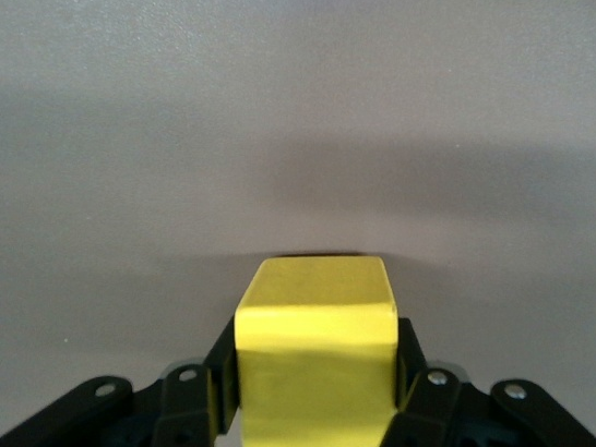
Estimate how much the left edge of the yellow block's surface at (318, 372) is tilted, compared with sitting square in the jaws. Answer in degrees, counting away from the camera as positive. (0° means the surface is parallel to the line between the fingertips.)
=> -3
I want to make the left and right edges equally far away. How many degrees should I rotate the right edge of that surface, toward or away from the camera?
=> Turn it away from the camera by 1°.
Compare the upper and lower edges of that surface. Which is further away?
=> The lower edge.
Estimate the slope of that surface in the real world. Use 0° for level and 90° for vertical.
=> 9°.
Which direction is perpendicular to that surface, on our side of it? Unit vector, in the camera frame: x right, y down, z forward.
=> x=-0.07, y=0.16, z=-0.99
